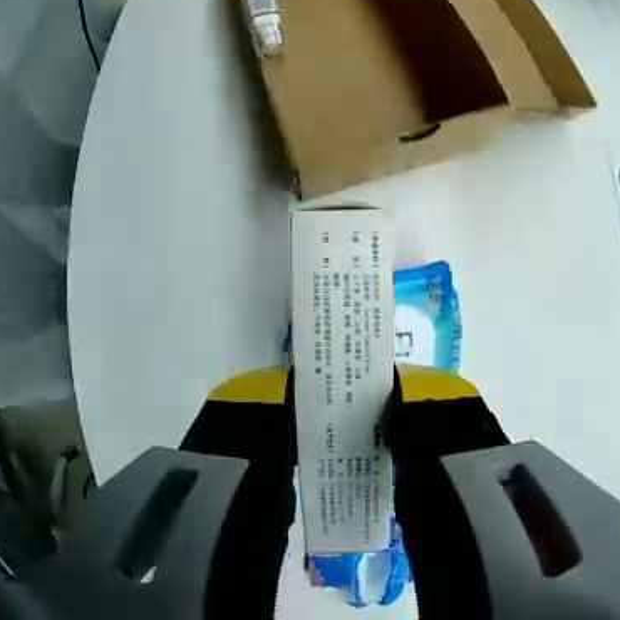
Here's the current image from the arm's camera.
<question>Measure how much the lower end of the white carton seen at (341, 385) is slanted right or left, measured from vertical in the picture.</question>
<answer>1 deg right</answer>
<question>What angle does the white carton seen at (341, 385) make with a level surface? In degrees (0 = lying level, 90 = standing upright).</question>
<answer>2 deg</answer>
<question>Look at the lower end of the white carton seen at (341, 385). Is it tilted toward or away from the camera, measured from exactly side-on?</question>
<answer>away from the camera</answer>
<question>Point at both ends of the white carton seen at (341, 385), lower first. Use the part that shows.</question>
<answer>(344, 554) and (338, 210)</answer>
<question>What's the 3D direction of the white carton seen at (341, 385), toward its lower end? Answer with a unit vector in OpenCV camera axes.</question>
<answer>x=0.01, y=1.00, z=0.08</answer>
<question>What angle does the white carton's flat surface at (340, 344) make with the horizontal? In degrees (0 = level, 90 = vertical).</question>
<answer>1 deg</answer>
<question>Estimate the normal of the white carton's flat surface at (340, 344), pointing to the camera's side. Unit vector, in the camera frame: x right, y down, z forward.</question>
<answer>x=-0.01, y=0.07, z=-1.00</answer>
